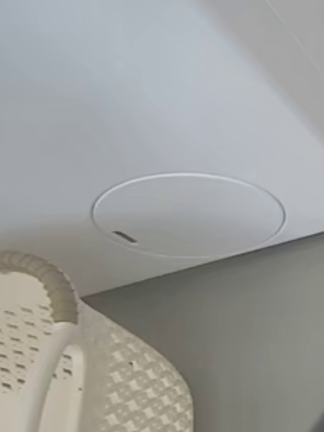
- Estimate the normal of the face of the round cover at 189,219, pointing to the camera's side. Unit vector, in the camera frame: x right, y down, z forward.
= (-0.08, 0.84, -0.54)
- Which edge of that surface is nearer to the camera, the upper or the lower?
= The upper edge
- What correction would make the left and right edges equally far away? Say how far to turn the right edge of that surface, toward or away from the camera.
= Turn it away from the camera by 6 deg
